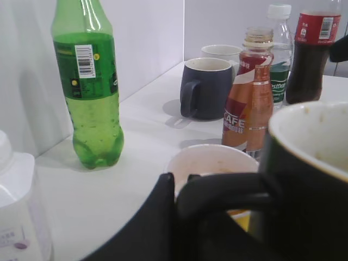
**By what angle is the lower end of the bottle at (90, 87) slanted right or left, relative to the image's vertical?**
7 degrees right.

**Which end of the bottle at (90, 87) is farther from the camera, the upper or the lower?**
The lower end.

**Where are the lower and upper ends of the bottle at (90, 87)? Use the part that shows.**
(100, 167) and (79, 0)

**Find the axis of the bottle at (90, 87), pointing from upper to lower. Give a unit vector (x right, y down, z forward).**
(-0.01, 0.91, 0.42)

